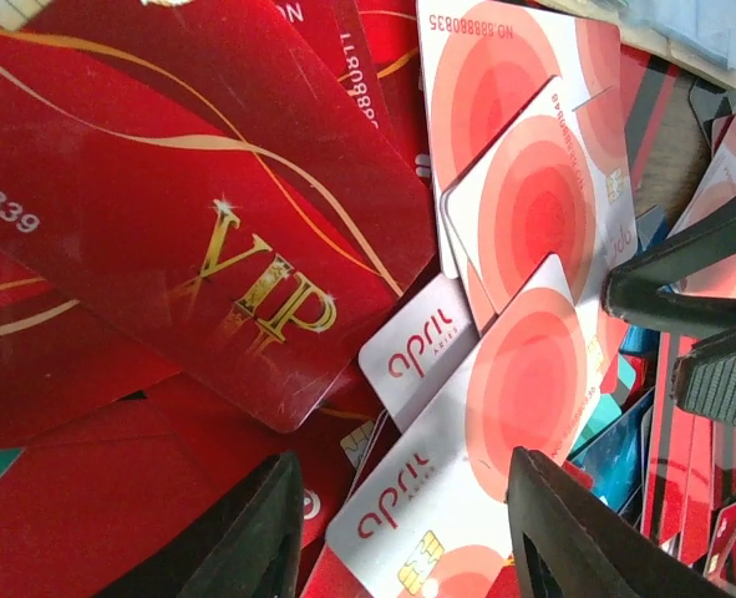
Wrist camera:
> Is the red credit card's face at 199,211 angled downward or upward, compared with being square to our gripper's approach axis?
Up
